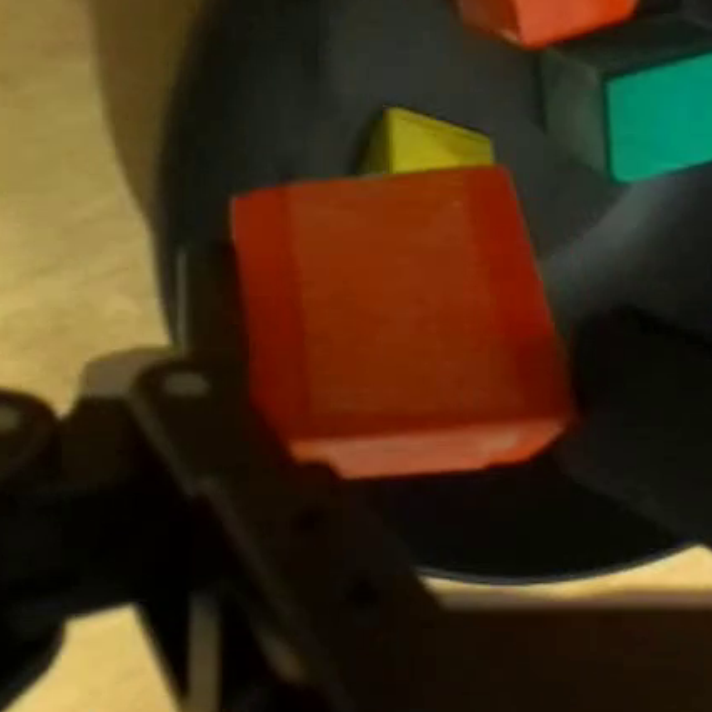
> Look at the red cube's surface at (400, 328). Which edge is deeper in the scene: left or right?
the right edge
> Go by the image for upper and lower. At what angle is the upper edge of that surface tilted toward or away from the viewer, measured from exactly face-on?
away from the viewer by 31°
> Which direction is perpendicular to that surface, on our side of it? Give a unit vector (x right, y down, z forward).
[0.10, -0.49, -0.86]
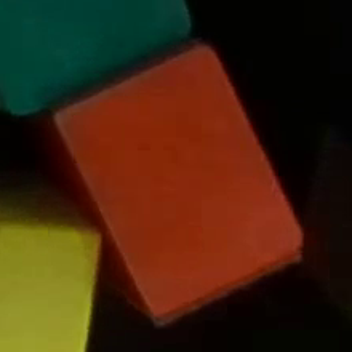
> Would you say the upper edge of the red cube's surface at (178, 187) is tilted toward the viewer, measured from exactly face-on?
yes
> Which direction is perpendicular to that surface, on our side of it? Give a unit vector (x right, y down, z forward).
[0.32, 0.23, -0.92]
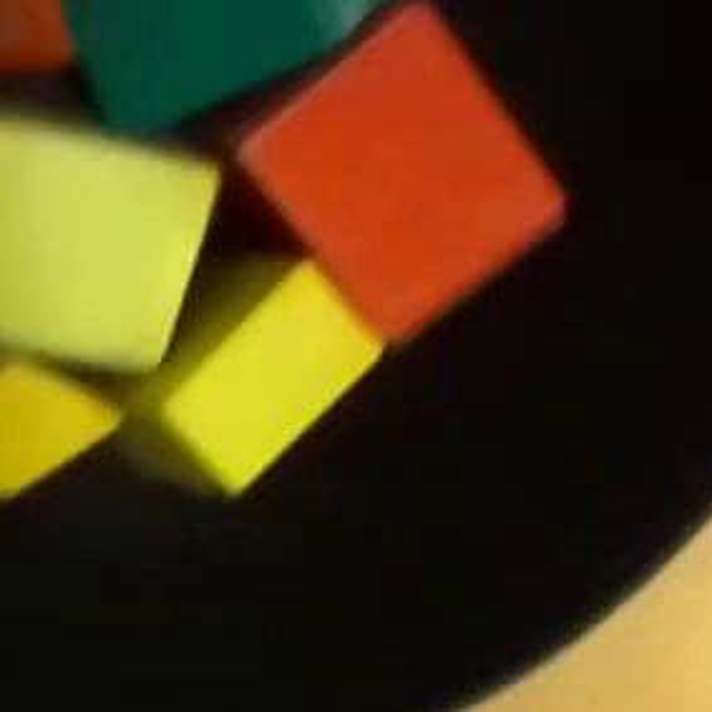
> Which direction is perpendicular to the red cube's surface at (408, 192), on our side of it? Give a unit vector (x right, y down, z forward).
[0.38, 0.15, -0.91]
